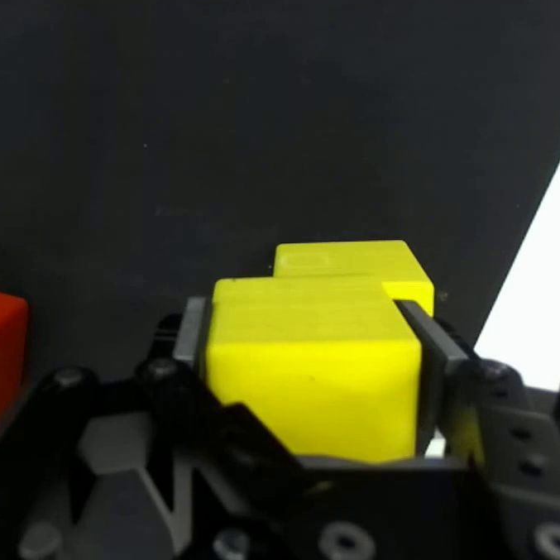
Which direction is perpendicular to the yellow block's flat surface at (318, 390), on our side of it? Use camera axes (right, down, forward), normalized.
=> (0.05, 0.36, -0.93)
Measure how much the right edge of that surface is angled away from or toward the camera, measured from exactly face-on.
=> 7° away
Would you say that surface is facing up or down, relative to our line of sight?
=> Down
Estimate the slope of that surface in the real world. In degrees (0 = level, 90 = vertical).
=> 5°
